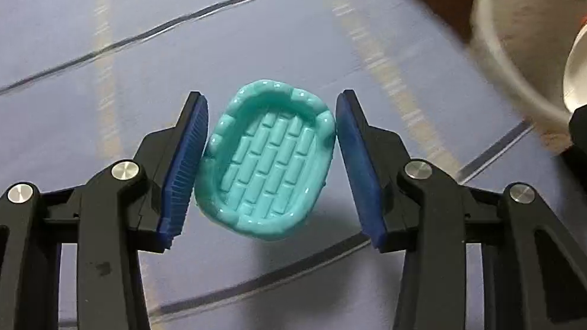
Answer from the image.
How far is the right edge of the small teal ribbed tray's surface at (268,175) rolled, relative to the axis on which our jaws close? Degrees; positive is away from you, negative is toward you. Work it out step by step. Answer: Normal (right, down, forward): [0.04, -0.31, -0.95]
Line between the fingertips: [1.00, -0.01, 0.08]
Result: -2
